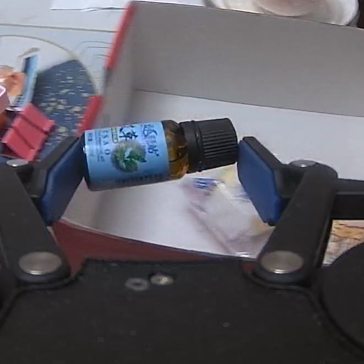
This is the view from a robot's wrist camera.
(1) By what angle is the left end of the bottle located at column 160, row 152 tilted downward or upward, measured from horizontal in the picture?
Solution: 10 degrees down
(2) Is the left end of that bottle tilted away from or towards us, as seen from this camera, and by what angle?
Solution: 9 degrees towards
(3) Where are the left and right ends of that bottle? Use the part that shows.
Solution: column 83, row 164 and column 237, row 138
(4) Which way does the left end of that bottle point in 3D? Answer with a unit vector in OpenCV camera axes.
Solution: [-0.97, 0.19, -0.18]
